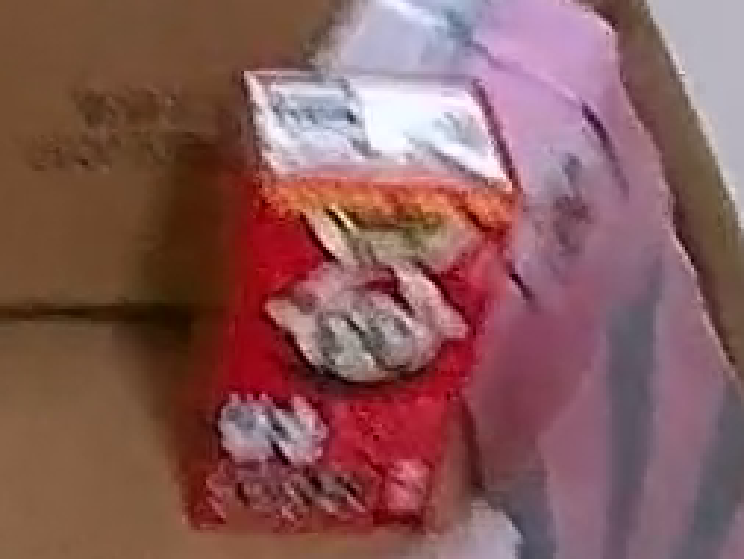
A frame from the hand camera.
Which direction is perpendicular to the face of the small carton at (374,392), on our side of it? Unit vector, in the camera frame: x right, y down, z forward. [0.18, 0.64, -0.75]
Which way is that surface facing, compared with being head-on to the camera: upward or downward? down
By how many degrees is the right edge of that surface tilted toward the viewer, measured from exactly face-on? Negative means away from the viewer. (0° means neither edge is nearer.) -14
